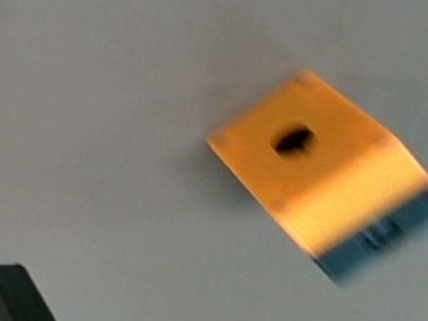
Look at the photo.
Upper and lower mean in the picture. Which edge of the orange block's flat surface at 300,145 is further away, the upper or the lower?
Upper
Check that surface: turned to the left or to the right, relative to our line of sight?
Left
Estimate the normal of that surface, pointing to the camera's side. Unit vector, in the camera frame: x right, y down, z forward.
(-0.45, -0.55, -0.70)
